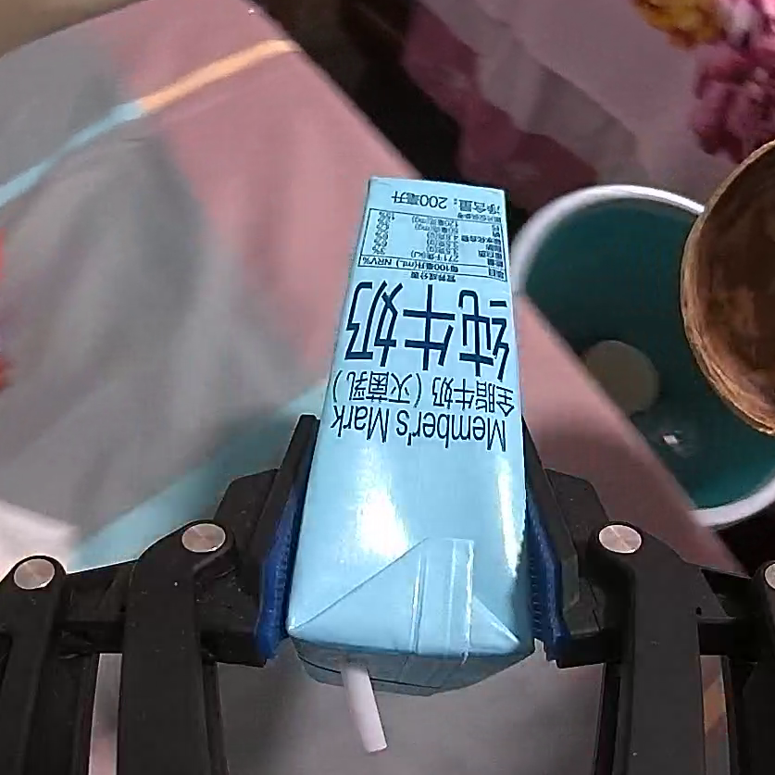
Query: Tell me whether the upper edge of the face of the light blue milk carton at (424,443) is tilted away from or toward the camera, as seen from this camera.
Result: away
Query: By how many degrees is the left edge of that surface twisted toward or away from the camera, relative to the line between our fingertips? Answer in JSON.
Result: {"direction": "toward", "degrees": 4}
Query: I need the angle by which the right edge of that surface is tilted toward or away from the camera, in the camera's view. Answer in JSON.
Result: {"direction": "away", "degrees": 7}
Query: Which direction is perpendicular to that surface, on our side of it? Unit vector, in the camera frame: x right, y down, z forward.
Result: (0.06, -0.54, -0.84)
